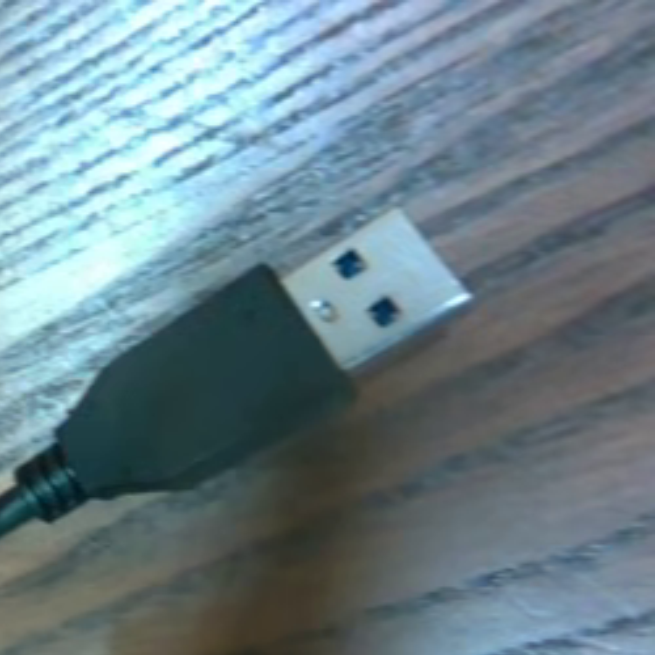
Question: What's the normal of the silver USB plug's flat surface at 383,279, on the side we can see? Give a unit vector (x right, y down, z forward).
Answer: [-0.07, -0.10, -0.99]

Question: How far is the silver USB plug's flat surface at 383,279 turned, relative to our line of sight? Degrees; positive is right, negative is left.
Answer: -2

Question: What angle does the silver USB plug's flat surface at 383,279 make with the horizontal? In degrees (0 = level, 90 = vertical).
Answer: 13°

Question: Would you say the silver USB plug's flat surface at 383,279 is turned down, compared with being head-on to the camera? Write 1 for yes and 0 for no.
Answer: 0

